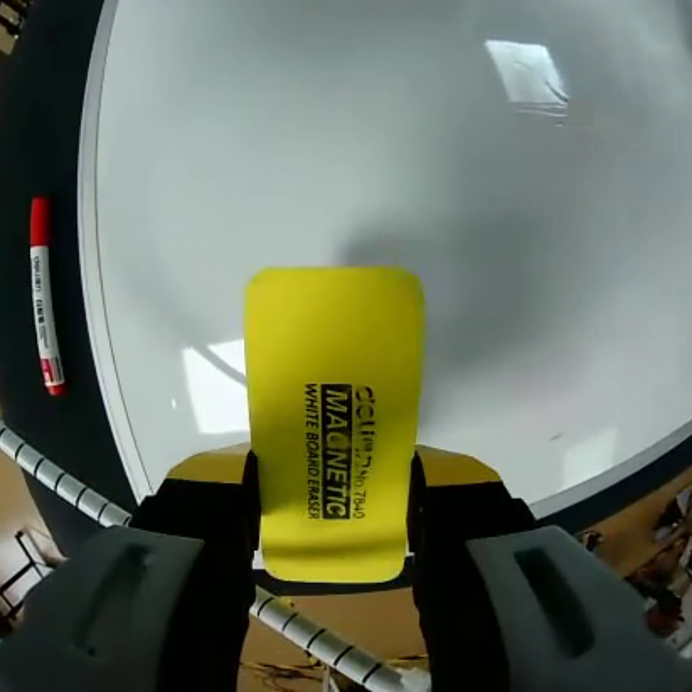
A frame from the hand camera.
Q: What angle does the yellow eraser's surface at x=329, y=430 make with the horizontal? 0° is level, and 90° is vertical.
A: 3 degrees.
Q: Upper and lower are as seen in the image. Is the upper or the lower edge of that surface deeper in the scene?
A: Lower.
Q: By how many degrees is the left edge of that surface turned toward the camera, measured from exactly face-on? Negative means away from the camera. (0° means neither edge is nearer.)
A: 0
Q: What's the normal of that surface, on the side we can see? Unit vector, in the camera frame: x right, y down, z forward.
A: x=0.04, y=0.13, z=-0.99
